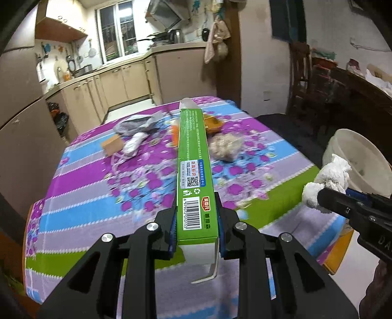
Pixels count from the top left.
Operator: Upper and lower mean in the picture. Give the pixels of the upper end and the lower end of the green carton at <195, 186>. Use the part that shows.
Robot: <192, 108> and <199, 264>
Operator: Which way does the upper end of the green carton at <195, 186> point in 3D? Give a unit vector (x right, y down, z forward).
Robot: (-0.04, -0.75, 0.66)
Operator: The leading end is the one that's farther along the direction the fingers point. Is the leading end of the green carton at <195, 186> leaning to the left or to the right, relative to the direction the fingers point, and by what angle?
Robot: To the left by 3°
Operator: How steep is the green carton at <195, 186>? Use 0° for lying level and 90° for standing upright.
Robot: 8°
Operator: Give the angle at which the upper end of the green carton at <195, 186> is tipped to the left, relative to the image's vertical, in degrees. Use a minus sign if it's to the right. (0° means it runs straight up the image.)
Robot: 3
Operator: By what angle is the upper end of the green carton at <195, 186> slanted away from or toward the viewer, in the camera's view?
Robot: Away from the viewer by 42°
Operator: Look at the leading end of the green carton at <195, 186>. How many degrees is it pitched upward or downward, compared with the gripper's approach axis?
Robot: Upward by 34°
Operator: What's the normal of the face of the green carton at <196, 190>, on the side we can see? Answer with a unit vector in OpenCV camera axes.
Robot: (-0.09, -0.66, -0.74)
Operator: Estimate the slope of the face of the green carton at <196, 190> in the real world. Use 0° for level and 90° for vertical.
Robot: 7°
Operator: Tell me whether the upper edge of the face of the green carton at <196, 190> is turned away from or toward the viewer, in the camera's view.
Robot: Away from the viewer
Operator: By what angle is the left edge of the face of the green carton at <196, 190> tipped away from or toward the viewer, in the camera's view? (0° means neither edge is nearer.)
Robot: Away from the viewer by 5°
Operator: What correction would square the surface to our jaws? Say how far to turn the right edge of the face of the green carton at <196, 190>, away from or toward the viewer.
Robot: Turn it away from the viewer by 5°
